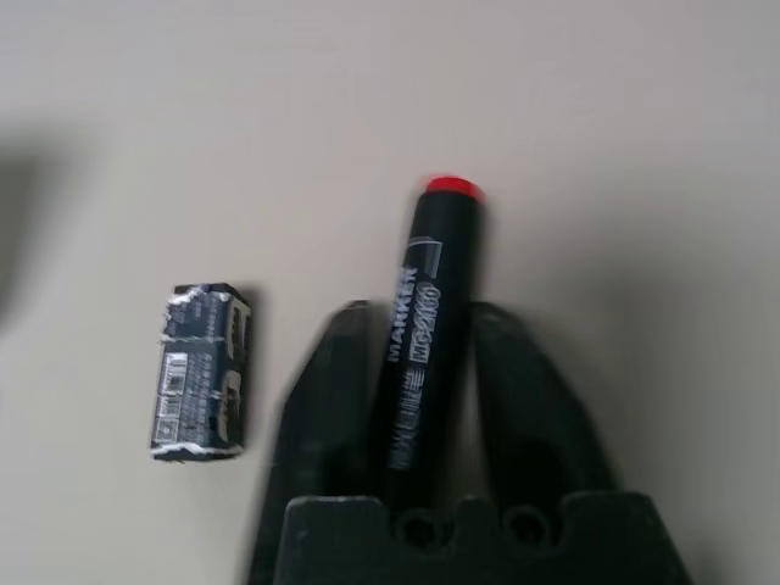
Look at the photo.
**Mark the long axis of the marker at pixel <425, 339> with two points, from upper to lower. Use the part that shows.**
<453, 176> and <395, 510>

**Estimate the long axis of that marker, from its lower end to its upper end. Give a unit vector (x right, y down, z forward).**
x=0.19, y=-0.95, z=0.26

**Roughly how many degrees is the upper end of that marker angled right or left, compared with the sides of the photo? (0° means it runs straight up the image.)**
10° right.

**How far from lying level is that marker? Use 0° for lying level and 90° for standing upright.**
2°.

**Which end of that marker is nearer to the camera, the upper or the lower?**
The lower end.

